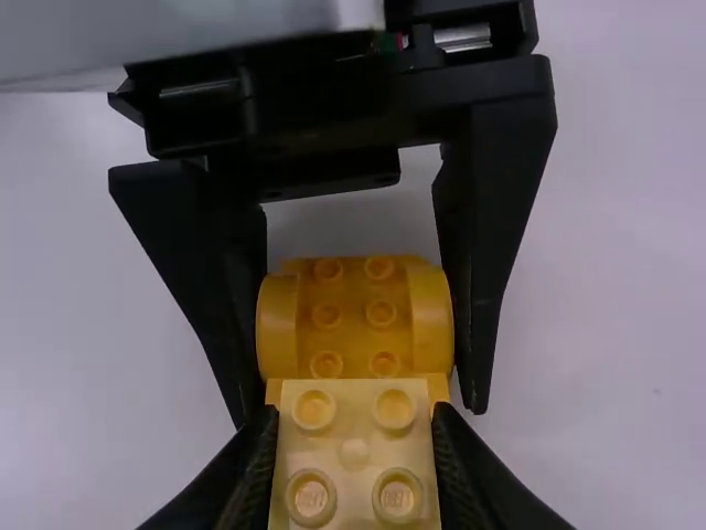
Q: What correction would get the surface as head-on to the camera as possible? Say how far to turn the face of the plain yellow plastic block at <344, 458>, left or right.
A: turn it right by 2°
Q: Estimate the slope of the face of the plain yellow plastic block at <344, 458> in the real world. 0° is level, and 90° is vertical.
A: 3°
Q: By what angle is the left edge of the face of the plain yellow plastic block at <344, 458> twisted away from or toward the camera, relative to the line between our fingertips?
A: 0°
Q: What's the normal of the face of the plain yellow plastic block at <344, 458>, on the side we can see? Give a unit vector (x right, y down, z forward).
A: x=-0.02, y=-0.53, z=-0.85
